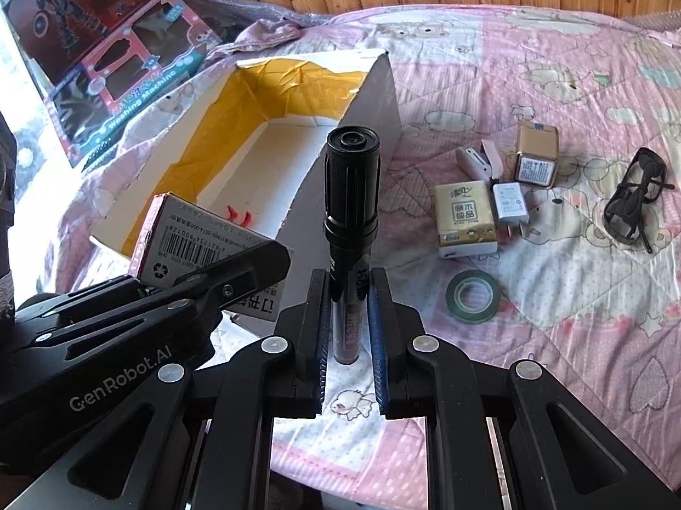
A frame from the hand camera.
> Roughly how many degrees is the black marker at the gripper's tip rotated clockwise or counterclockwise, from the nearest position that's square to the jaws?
0°.
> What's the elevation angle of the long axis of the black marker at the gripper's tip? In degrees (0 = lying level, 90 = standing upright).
71°.
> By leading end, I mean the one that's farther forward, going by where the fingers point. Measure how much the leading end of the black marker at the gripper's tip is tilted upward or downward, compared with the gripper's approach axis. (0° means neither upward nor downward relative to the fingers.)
Down by 67°.
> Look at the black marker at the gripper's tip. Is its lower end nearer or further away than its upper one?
Further away.
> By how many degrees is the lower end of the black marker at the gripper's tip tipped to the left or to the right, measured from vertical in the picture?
Left by 2°.
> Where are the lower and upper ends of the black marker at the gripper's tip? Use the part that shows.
(345, 364) and (354, 125)
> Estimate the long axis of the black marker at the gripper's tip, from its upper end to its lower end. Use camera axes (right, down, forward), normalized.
(0.00, 0.66, 0.75)
